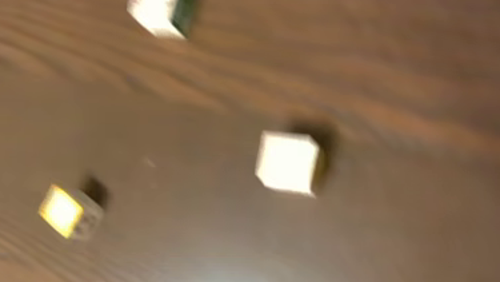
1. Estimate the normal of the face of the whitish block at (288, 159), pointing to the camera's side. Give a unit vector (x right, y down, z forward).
(-0.30, -0.21, -0.93)
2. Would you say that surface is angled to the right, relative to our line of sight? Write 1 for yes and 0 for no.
0
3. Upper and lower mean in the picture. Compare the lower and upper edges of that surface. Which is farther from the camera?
Upper
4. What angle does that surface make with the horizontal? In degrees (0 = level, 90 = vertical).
1 degree
